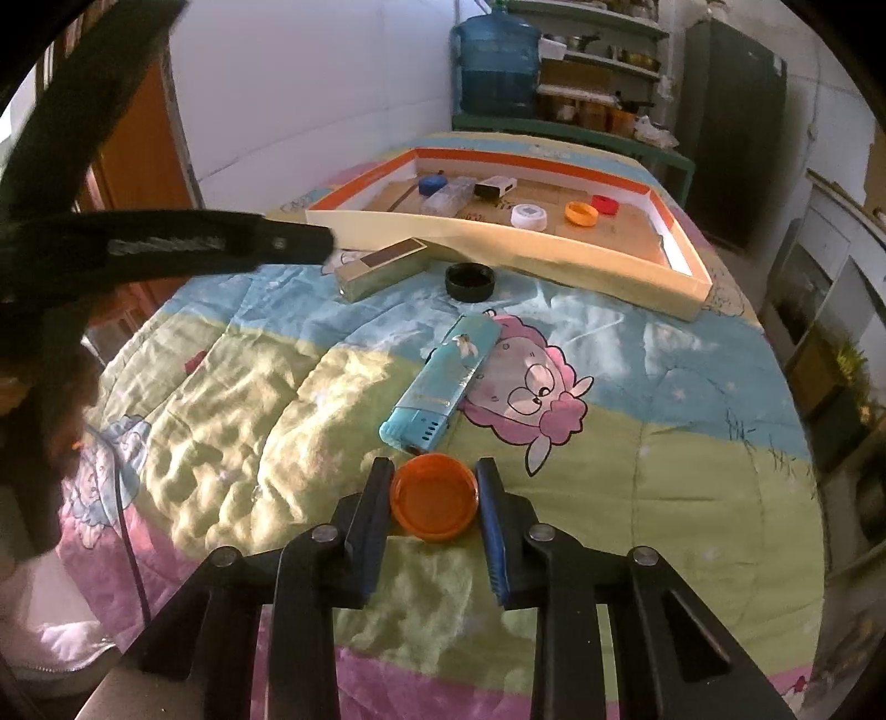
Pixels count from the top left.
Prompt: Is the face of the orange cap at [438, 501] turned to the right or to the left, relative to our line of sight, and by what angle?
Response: left by 6 degrees

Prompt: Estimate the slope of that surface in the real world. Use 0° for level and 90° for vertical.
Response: 16 degrees

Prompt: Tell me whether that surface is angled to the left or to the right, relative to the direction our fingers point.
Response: left

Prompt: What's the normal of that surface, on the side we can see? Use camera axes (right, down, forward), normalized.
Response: x=-0.10, y=-0.46, z=-0.88

